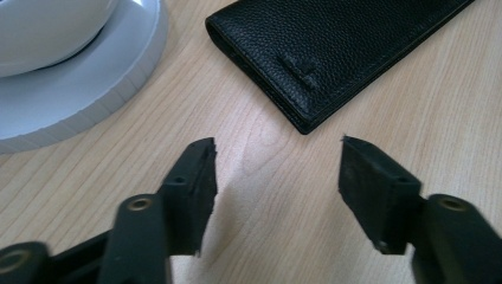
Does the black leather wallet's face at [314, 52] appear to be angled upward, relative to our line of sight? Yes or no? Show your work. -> Normal (right, down, forward): x=0.04, y=-0.37, z=-0.93
Result: yes
